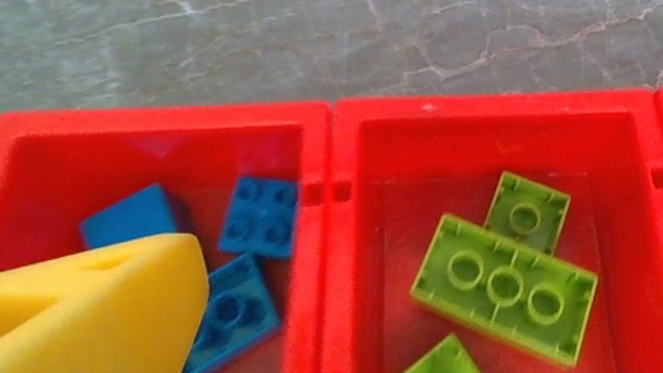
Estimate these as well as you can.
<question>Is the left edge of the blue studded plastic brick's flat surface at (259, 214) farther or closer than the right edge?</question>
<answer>Farther.</answer>
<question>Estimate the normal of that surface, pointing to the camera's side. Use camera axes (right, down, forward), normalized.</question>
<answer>[-0.16, -0.15, -0.98]</answer>
